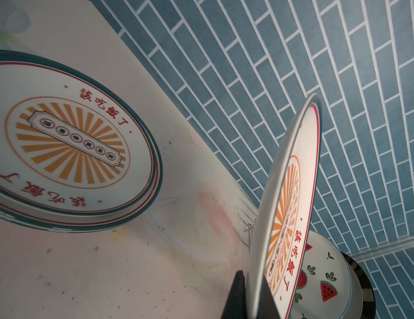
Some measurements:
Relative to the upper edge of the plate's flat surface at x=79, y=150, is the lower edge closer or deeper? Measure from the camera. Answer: closer
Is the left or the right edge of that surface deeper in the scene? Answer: the right edge
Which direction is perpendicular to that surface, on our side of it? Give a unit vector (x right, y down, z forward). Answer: (0.74, -0.46, -0.48)
